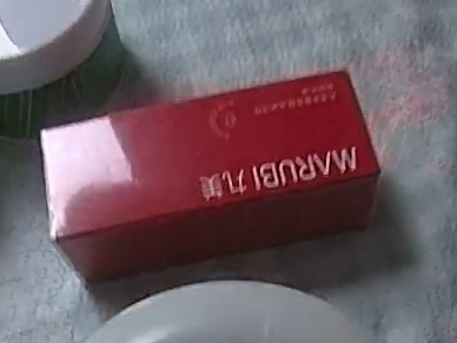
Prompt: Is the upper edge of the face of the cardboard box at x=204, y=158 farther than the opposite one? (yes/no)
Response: yes

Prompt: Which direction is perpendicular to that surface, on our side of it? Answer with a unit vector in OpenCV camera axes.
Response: (-0.05, -0.44, -0.90)

